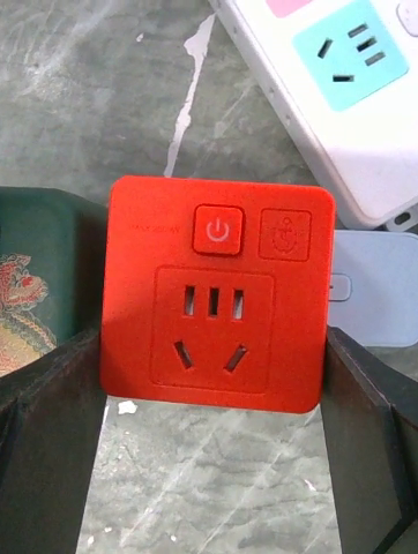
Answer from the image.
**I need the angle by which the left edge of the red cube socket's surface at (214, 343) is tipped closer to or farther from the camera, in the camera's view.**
5 degrees farther

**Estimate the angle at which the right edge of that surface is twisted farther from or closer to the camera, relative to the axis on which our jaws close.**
3 degrees closer

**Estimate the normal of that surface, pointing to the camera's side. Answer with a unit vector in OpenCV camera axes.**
x=-0.10, y=0.05, z=-0.99

